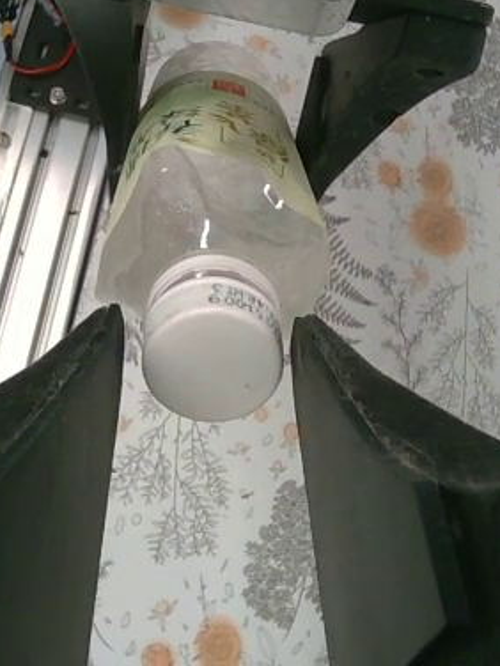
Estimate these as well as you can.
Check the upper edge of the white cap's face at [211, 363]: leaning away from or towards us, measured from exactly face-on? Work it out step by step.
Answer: Normal (right, down, forward): (0.04, 0.56, -0.83)
Result: towards
